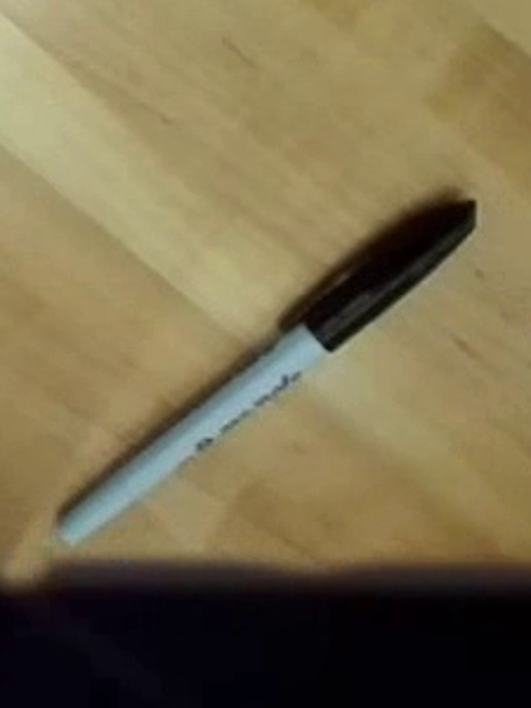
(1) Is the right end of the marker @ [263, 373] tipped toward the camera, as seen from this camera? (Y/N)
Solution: Y
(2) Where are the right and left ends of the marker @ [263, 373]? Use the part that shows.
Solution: [469, 200] and [61, 543]
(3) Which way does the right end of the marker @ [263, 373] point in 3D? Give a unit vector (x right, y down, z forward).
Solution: (0.75, -0.65, -0.13)
